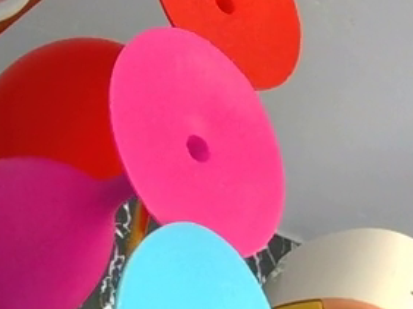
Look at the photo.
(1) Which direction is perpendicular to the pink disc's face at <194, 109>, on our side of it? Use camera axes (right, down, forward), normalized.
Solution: (0.70, -0.38, -0.61)
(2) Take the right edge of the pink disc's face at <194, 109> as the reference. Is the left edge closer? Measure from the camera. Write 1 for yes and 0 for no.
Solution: 1
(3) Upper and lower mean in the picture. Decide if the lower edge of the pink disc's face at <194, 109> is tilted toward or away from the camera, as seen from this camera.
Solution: toward
